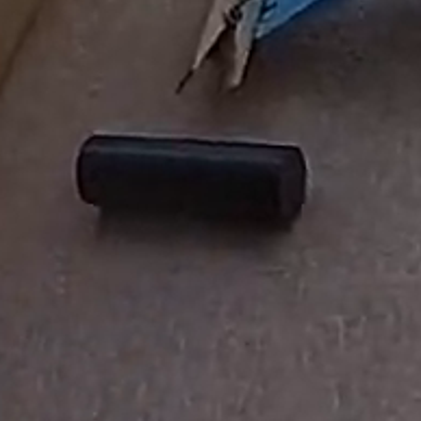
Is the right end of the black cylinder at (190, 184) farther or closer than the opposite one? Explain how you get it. Ends: right (307, 195); left (74, 173)
Axis, left to right (right, down, forward): [0.92, 0.09, -0.39]
Result: closer
